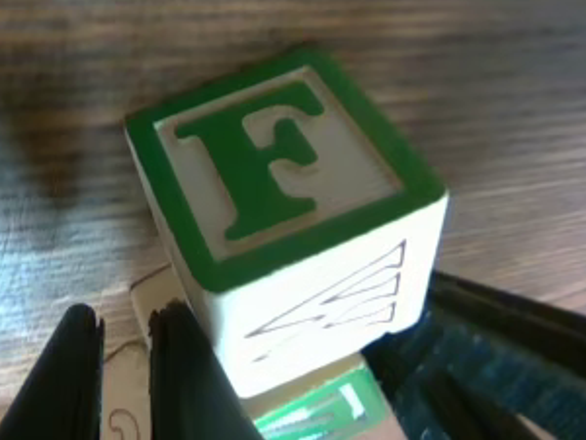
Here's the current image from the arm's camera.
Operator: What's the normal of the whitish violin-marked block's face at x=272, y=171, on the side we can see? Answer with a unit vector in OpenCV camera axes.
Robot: (0.03, -0.50, -0.86)
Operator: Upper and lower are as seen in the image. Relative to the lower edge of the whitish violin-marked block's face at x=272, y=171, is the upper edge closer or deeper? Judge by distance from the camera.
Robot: deeper
